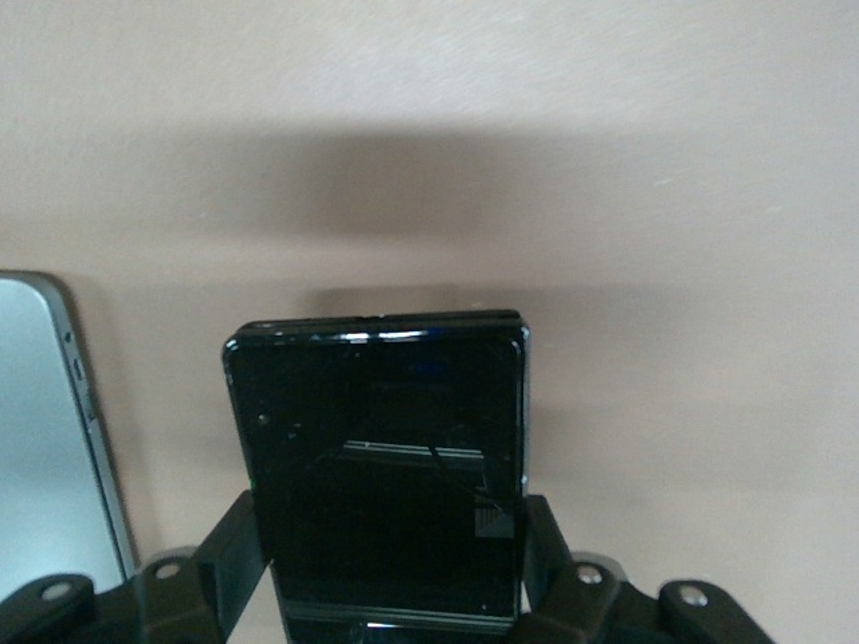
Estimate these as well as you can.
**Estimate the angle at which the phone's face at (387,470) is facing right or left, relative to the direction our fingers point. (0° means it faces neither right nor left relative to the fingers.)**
Left by 4 degrees

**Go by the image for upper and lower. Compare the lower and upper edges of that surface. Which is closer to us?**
Upper

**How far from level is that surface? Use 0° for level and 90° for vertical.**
2 degrees

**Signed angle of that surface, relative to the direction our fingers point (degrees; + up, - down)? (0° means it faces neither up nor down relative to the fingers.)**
-13

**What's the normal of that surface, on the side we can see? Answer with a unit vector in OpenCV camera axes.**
(-0.07, 0.33, -0.94)

